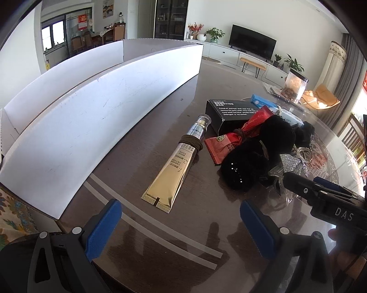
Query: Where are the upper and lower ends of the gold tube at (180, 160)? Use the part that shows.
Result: (206, 114) and (155, 207)
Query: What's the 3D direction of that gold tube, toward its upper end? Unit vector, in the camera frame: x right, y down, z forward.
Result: x=0.44, y=-0.76, z=0.48
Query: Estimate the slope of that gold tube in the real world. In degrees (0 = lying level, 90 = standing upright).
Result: 11 deg
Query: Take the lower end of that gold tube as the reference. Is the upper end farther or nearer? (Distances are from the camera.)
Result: farther
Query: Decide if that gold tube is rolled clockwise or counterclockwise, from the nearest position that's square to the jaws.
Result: CW
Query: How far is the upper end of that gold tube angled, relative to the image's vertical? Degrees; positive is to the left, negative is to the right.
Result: -29
